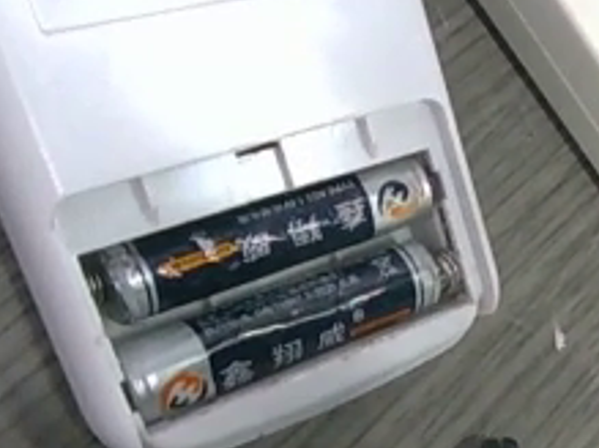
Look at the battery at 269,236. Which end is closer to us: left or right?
left

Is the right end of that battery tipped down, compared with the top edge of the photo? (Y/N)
N

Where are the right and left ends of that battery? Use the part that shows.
431,181 and 92,296

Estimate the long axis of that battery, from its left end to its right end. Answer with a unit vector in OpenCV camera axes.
[0.87, -0.32, 0.37]

